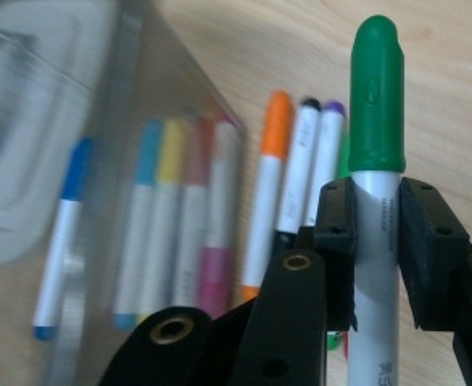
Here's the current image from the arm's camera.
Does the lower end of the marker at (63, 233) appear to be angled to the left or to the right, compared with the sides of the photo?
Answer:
To the left
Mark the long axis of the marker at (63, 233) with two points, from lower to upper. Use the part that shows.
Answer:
(38, 341) and (84, 137)
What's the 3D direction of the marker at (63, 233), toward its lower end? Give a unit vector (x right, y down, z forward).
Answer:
(-0.12, 0.98, -0.17)
